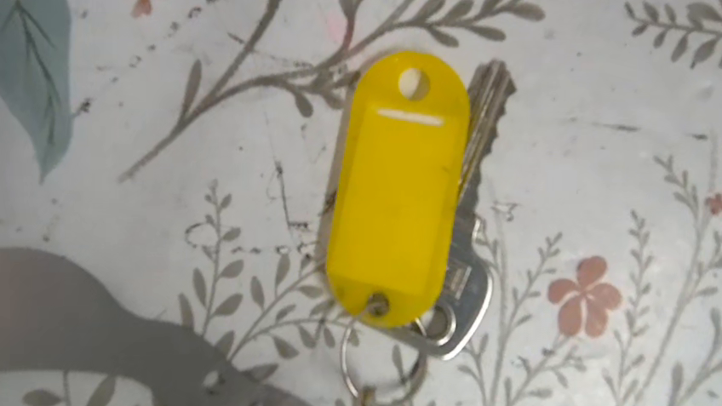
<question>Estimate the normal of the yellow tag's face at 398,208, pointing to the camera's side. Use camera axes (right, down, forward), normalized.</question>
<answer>(0.06, -0.11, -0.99)</answer>
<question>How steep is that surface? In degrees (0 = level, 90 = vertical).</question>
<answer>4 degrees</answer>
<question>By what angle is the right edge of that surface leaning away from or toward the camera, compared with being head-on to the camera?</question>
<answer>away by 7 degrees</answer>
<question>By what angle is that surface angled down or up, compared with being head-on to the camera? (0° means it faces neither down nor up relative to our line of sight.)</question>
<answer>up by 6 degrees</answer>
